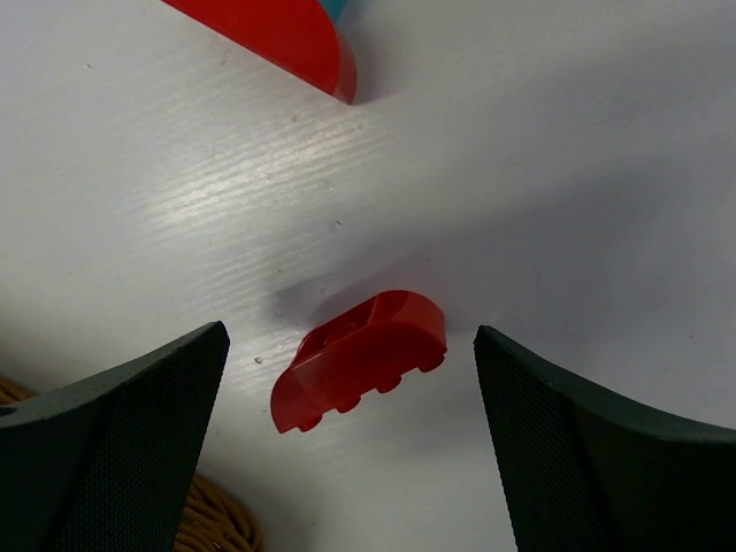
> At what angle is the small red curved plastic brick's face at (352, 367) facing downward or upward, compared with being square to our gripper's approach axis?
35° up.
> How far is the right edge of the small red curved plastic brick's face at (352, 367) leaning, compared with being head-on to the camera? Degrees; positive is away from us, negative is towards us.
-10
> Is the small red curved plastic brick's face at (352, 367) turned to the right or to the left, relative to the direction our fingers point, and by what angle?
8° left.
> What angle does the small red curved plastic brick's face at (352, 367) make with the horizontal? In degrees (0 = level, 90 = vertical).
1°.
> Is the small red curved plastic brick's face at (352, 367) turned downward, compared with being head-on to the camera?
Yep.
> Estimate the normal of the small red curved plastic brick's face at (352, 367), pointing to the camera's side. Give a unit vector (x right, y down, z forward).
[-0.12, 0.25, -0.96]
